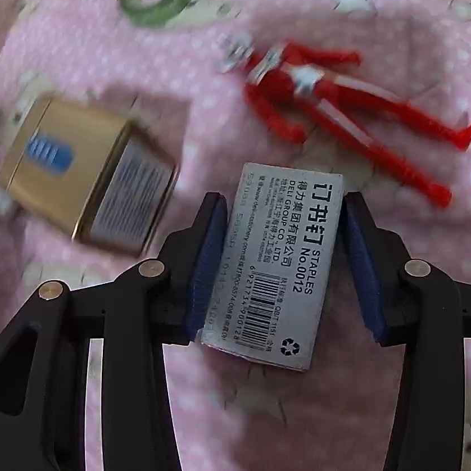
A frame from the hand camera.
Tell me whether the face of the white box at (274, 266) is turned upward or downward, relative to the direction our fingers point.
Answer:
upward
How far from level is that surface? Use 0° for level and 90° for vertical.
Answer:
2°
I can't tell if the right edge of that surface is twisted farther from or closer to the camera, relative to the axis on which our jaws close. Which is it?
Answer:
closer to the camera
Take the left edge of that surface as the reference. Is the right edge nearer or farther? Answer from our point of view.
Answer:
nearer
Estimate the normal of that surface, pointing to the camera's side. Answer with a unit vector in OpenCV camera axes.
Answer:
(-0.28, -0.14, -0.95)
